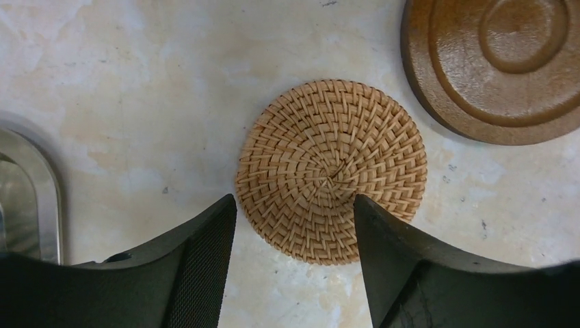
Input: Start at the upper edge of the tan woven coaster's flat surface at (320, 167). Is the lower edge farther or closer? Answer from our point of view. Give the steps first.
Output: Normal (right, down, forward): [-0.05, 0.16, -0.99]
Result: farther
